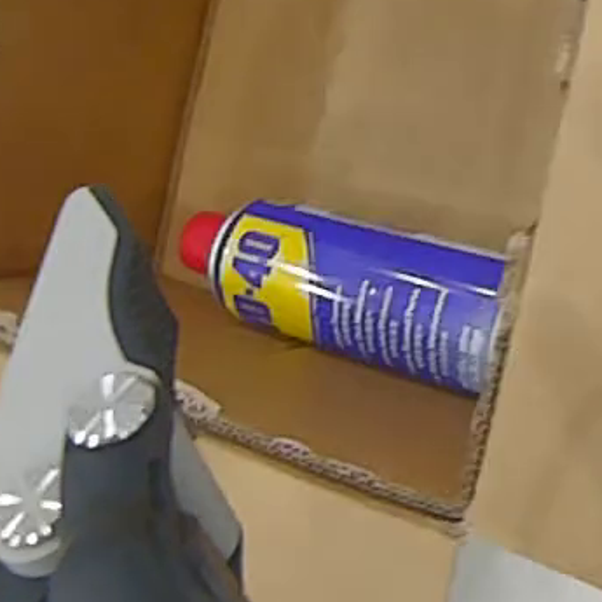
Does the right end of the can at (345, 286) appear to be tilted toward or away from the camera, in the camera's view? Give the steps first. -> Ends: right (499, 335); left (182, 232)
Axis, left to right (right, down, forward): [0.76, 0.28, -0.58]
Result: Toward
